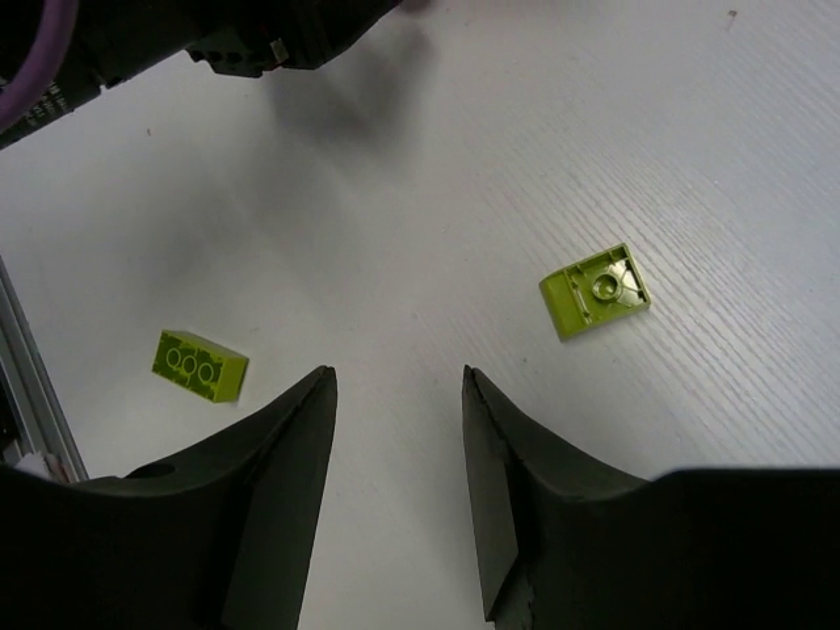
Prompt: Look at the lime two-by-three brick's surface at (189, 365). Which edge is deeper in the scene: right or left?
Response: Left

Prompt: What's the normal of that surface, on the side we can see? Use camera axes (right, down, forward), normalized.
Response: (-0.36, -0.08, -0.93)

